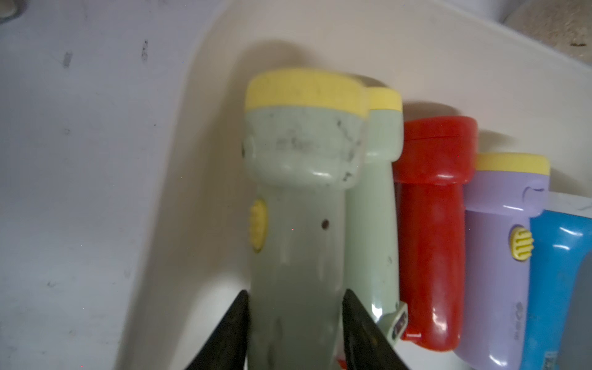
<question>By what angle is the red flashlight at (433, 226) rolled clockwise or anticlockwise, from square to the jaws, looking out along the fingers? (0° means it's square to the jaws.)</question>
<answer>clockwise by 1 degree</answer>
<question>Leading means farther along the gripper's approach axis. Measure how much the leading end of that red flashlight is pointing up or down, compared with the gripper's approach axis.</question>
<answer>up by 65 degrees</answer>
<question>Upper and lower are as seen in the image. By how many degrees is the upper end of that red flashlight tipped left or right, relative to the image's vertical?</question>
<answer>right by 2 degrees</answer>
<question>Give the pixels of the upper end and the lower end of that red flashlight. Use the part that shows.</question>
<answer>(437, 117) and (429, 350)</answer>
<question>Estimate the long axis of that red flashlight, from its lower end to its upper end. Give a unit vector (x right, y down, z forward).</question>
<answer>[0.01, -1.00, -0.05]</answer>
